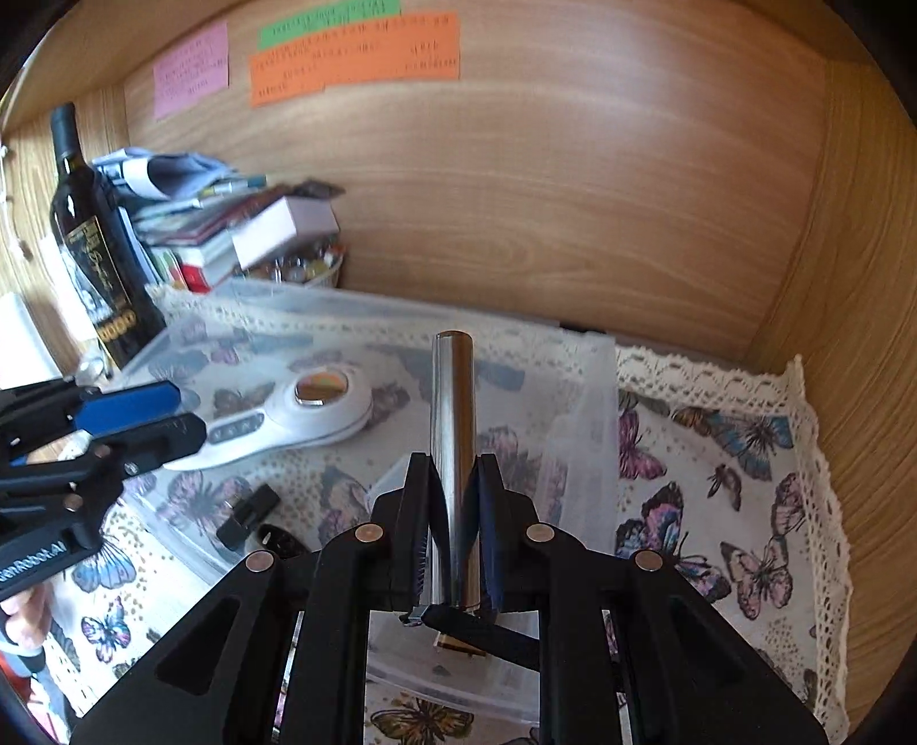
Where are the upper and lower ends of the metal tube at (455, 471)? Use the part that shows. (450, 330) and (459, 610)
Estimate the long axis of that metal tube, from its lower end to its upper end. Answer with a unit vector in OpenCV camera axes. x=-0.04, y=-0.90, z=0.44
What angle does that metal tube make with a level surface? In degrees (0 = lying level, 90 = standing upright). 20 degrees.
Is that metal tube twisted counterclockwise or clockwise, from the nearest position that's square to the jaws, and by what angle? 2 degrees CCW.
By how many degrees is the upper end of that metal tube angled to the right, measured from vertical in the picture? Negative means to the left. -2
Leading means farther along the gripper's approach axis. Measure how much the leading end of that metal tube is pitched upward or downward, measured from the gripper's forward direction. 50 degrees up.
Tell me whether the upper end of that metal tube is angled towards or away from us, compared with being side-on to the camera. Away.
